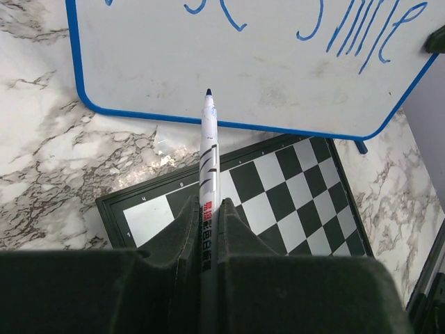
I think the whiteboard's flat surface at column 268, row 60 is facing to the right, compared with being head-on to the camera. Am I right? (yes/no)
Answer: Yes.
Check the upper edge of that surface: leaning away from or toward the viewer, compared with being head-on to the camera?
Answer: Toward the viewer.
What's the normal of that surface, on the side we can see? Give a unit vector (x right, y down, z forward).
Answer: (0.24, 0.67, -0.70)
